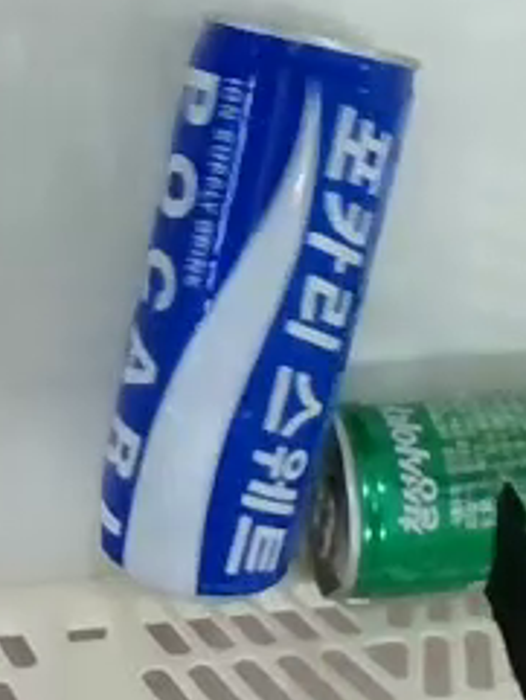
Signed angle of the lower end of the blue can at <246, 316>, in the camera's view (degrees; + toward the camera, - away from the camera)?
-16
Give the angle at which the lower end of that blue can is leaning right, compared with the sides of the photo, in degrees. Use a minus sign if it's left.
-13
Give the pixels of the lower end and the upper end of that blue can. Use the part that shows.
<177, 595> and <310, 37>
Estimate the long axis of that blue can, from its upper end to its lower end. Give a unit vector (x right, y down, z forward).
(-0.23, 0.93, 0.28)
